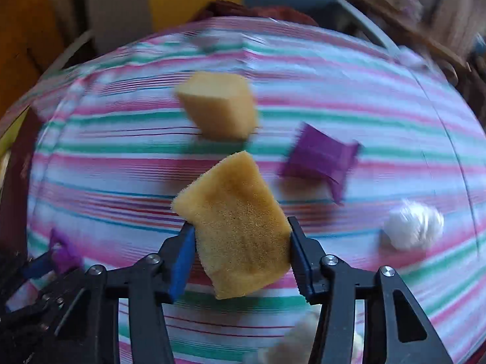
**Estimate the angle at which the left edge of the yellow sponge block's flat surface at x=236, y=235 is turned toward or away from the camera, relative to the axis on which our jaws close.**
2 deg away from the camera

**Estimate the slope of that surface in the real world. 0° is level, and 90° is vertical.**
21 deg

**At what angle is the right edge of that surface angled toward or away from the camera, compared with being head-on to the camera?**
4 deg toward the camera

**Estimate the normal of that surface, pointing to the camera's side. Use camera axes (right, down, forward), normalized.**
[-0.03, -0.06, -1.00]

